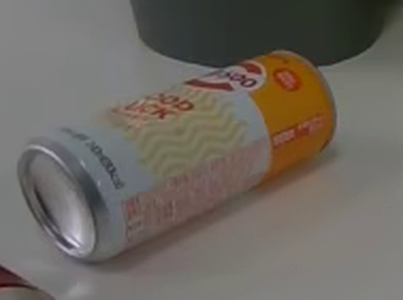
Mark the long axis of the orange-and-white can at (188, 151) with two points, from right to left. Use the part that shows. (328, 87) and (36, 220)
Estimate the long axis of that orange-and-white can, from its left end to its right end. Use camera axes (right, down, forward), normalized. x=0.75, y=-0.37, z=0.55
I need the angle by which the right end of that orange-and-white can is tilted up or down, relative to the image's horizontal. 24 deg up.
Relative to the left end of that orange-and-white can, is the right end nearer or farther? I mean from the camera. Farther.
